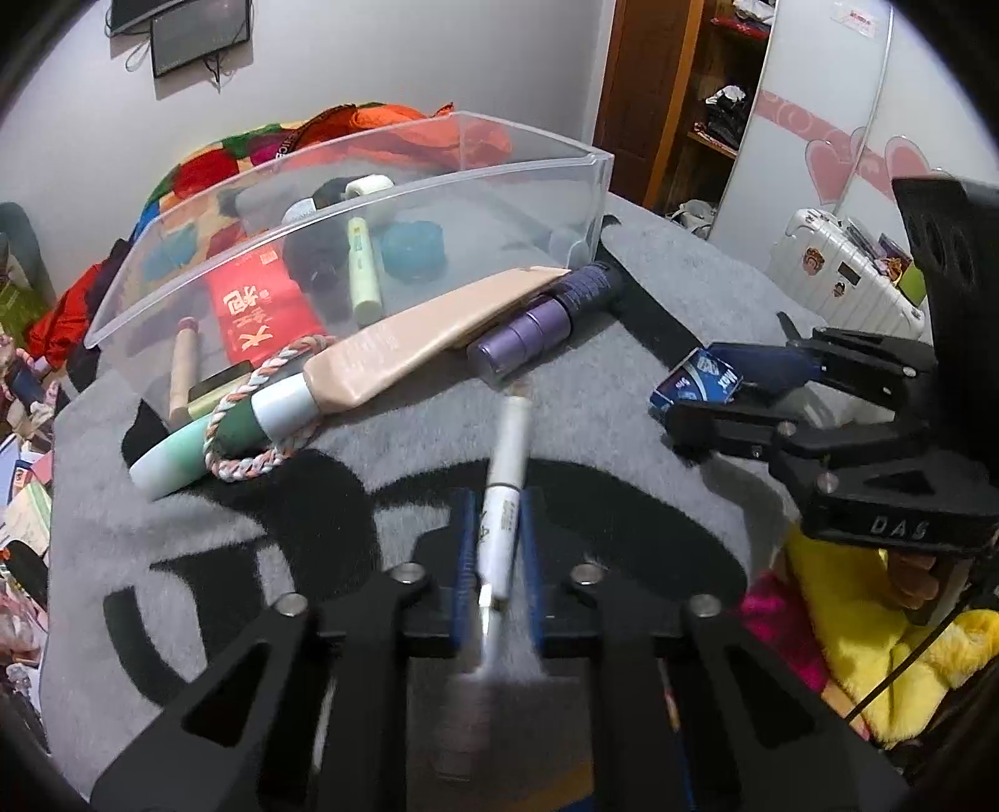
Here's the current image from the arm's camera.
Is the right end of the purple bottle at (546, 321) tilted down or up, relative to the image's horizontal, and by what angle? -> up by 38 degrees
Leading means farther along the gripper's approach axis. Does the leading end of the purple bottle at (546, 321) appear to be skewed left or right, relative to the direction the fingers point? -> right
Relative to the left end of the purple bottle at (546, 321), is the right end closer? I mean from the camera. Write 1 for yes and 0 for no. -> 0
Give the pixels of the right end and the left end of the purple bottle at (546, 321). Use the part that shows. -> (615, 268) and (477, 375)
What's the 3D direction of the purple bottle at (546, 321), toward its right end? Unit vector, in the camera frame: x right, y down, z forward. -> [0.73, -0.62, 0.29]
